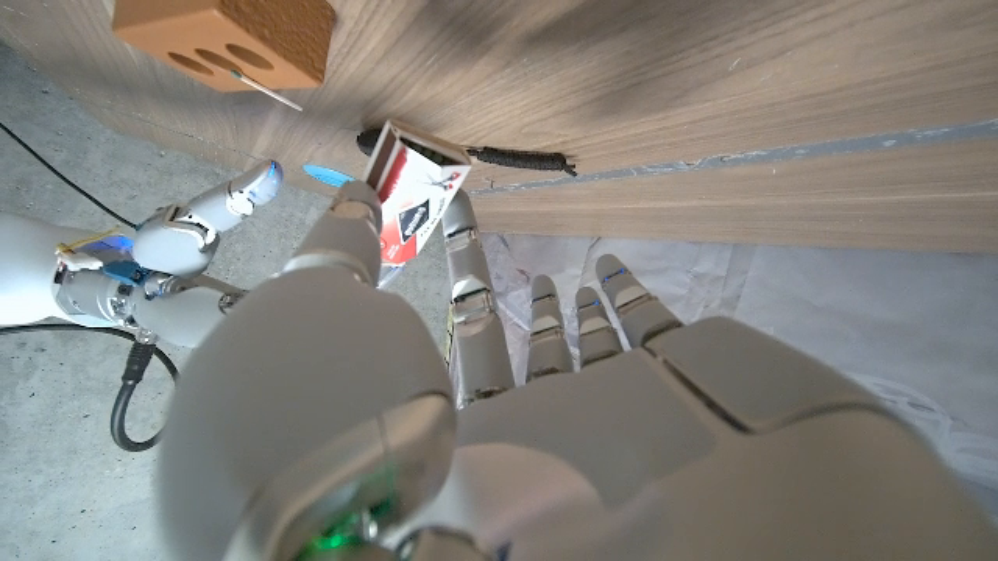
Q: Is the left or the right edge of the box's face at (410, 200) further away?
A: Right
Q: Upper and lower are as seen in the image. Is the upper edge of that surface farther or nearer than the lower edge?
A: Nearer
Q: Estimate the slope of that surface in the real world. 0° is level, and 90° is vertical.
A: 43°
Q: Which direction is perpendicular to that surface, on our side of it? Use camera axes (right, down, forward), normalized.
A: (0.36, 0.81, -0.46)
